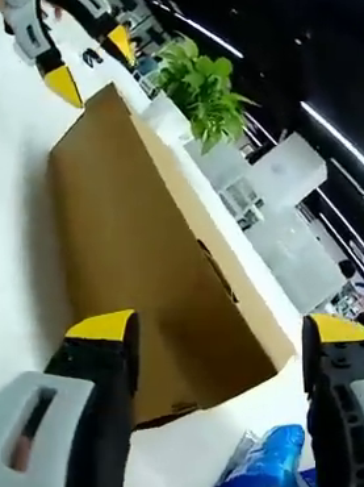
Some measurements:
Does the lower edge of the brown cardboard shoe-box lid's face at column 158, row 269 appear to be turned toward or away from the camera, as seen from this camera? Toward
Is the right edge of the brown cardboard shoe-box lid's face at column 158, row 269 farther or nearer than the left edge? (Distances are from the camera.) Nearer
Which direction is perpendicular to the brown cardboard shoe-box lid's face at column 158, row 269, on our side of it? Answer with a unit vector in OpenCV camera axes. x=-0.55, y=-0.23, z=-0.80
